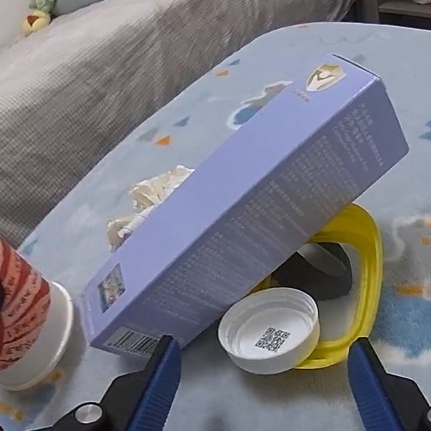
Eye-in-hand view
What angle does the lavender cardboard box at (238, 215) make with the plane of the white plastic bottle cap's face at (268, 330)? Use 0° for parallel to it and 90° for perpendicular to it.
19 degrees.
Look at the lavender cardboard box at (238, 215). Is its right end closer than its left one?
Yes.
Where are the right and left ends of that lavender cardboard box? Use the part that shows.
(388, 89) and (94, 348)
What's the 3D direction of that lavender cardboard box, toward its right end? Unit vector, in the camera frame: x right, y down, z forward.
x=0.73, y=-0.66, z=-0.19
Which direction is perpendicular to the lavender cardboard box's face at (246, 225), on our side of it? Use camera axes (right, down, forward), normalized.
x=0.31, y=0.56, z=-0.77
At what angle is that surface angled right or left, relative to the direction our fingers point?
27 degrees right.
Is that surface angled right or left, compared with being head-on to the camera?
Right.
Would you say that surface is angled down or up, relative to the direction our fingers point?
Down.
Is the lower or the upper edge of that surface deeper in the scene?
The lower edge.
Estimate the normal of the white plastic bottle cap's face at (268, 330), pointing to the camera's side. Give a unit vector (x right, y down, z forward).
x=-0.37, y=-0.76, z=-0.53
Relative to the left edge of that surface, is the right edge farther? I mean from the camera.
No.
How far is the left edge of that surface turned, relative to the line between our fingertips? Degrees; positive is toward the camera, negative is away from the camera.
-17
